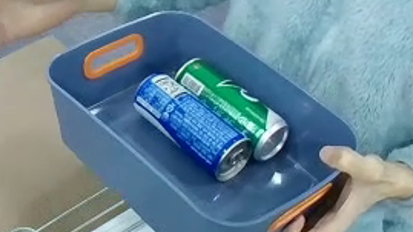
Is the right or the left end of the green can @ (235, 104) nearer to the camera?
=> Right
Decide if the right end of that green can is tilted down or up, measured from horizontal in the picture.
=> Down
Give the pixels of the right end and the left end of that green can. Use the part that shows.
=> (284, 144) and (184, 64)
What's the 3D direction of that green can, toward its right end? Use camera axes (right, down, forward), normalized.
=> (0.68, 0.57, -0.47)
